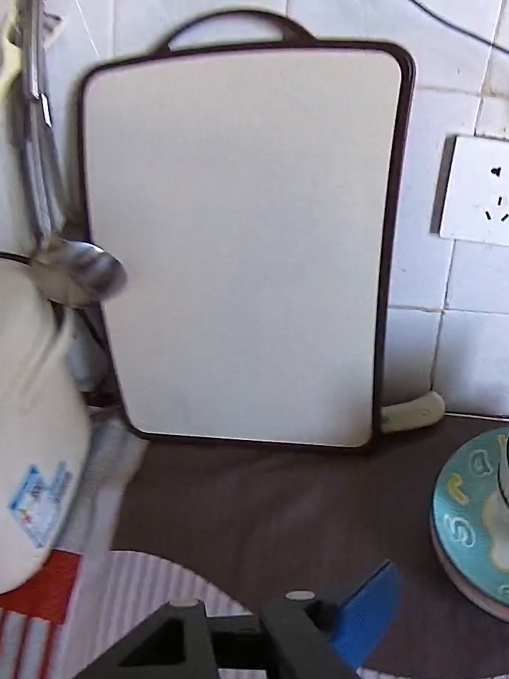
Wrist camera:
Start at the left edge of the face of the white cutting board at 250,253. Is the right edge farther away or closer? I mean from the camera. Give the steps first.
Normal (right, down, forward): x=-0.28, y=0.47, z=-0.84
Result: closer
